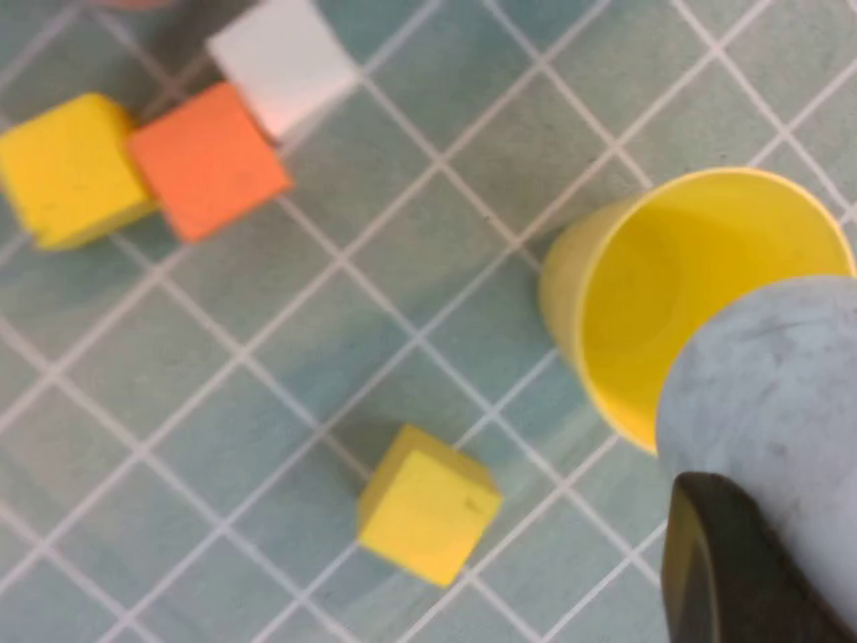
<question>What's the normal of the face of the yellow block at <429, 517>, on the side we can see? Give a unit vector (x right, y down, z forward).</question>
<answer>x=0.12, y=0.10, z=-0.99</answer>
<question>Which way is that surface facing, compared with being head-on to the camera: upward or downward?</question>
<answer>downward</answer>
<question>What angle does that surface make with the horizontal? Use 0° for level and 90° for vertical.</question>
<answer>1 degree</answer>
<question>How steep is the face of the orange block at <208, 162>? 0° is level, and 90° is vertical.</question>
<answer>0 degrees</answer>
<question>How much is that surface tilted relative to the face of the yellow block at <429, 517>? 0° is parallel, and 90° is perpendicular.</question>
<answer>1 degree</answer>
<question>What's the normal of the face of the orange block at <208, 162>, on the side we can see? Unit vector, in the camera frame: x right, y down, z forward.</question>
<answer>x=0.11, y=0.09, z=-0.99</answer>
